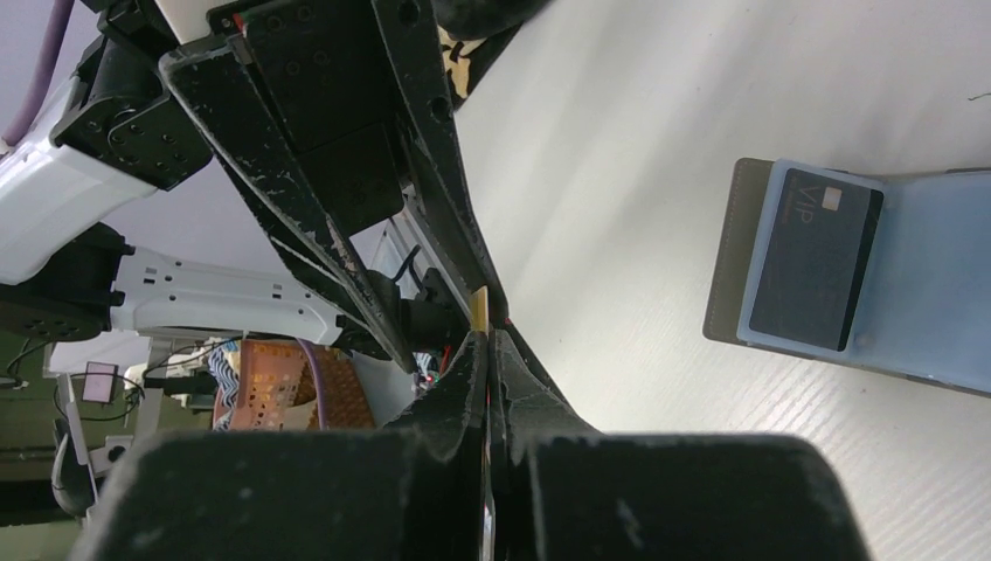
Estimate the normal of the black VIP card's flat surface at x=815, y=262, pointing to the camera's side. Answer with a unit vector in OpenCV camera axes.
(0.05, 0.04, -1.00)
